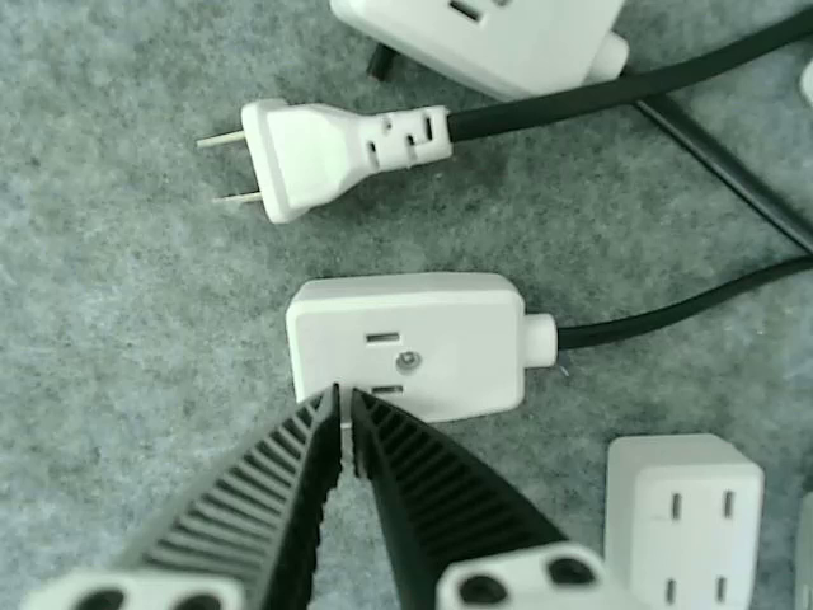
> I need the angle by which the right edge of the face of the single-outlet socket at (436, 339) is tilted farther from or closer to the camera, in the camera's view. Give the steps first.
Normal (right, down, forward): [0.05, 0.24, -0.97]
Result: Farther by 6°
